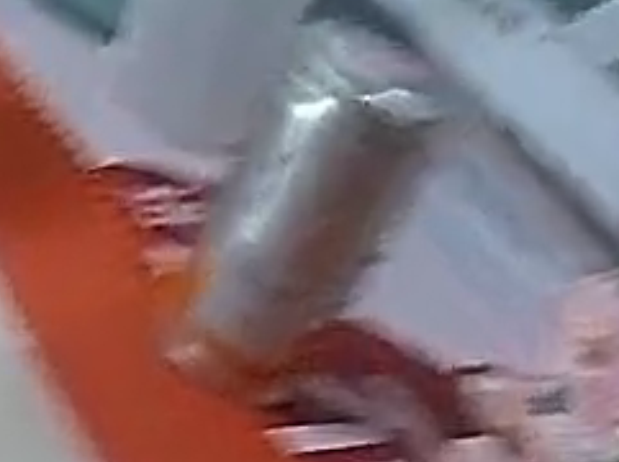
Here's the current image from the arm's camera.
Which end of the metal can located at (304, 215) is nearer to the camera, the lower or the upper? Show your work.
Ends: upper (397, 50); lower (206, 379)
Axis, lower to upper (right, down, forward): [0.52, -0.80, -0.30]
Result: upper
